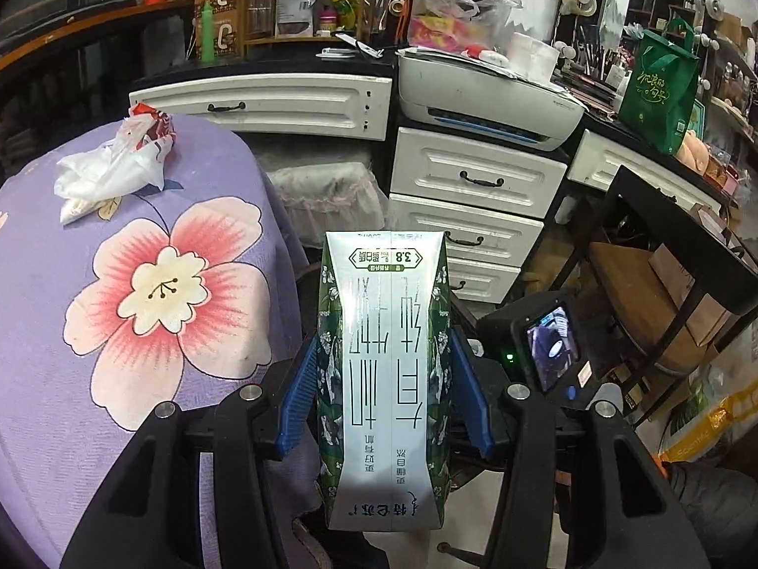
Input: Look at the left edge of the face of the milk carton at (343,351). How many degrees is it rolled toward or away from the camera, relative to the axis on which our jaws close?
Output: away by 1°
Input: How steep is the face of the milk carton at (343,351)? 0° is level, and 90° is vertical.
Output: 31°
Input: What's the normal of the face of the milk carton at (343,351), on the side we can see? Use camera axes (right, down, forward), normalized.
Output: [-0.02, -0.18, -0.98]
